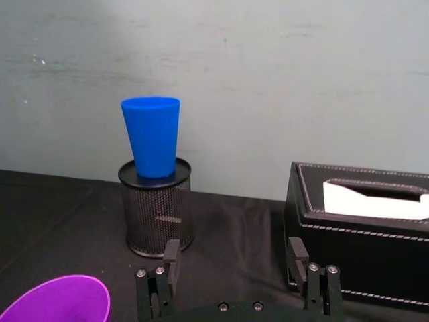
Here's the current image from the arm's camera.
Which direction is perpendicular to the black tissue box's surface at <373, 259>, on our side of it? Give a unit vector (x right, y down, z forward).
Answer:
x=-0.15, y=0.39, z=-0.91
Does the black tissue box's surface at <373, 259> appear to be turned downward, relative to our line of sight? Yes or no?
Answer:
Yes
